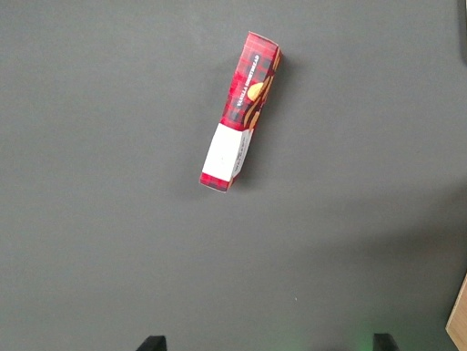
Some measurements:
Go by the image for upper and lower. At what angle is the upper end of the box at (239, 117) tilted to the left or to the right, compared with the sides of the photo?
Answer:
to the right by 18°
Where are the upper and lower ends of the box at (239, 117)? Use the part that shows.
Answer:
(264, 37) and (216, 189)
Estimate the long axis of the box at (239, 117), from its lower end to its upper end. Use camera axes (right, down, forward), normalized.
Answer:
x=0.31, y=-0.92, z=-0.24
